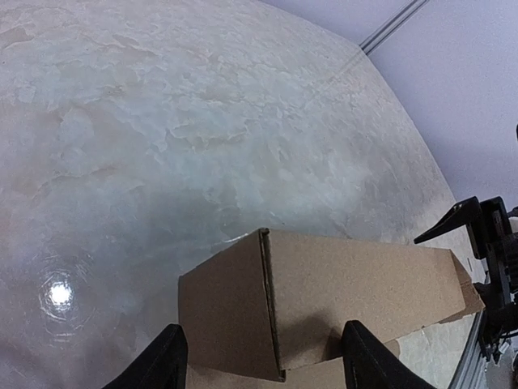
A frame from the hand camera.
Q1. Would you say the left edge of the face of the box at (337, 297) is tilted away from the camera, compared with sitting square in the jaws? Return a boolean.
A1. false

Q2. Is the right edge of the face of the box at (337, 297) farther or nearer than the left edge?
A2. farther

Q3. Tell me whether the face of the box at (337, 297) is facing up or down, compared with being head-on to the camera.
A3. up

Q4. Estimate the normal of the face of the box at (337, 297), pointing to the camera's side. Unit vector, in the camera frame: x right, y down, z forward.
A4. [0.54, -0.44, -0.72]

